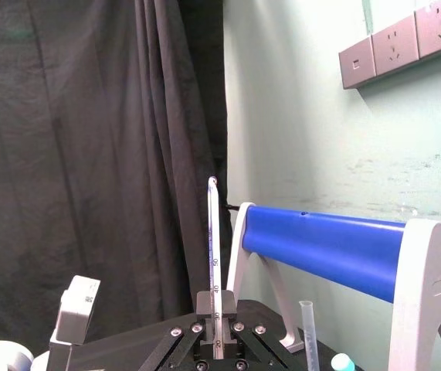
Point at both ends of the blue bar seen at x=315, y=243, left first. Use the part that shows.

x=245, y=221 and x=400, y=270

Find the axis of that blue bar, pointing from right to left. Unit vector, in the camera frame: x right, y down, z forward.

(-0.42, -0.05, 0.91)

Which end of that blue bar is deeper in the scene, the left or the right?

left

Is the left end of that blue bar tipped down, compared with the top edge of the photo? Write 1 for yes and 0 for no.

0

